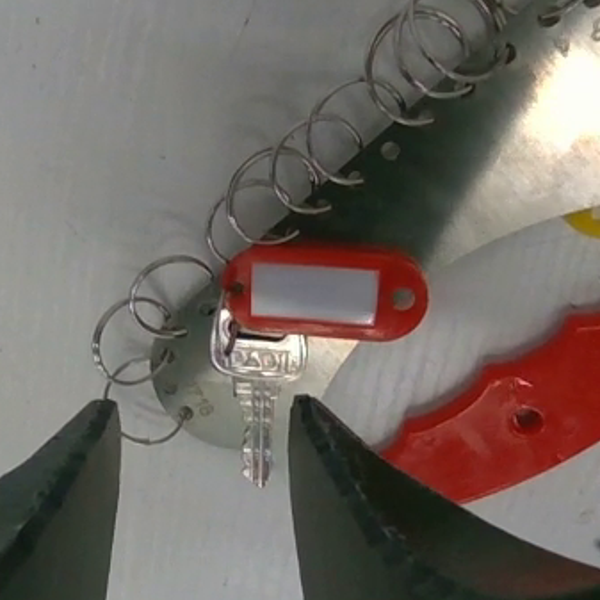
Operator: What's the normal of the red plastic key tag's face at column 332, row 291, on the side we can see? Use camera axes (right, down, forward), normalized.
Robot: (-0.08, 0.30, -0.95)
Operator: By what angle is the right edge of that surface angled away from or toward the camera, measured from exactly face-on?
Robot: 2° toward.
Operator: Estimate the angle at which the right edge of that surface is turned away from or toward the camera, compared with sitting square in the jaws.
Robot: 10° toward.
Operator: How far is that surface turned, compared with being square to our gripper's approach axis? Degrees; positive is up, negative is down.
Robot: 31
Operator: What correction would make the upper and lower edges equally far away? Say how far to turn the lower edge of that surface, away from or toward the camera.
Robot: Turn it 17° toward the camera.
